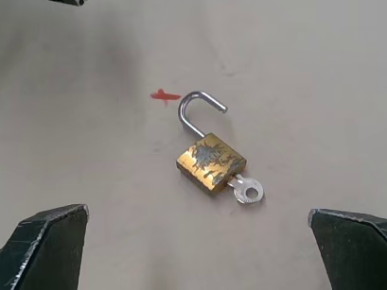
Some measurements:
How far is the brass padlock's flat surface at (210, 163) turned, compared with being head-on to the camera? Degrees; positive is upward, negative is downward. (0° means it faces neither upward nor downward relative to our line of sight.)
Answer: 31
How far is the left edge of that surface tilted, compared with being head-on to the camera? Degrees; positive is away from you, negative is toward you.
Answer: -3
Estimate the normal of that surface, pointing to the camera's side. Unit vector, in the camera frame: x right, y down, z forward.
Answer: x=0.00, y=-0.56, z=-0.83
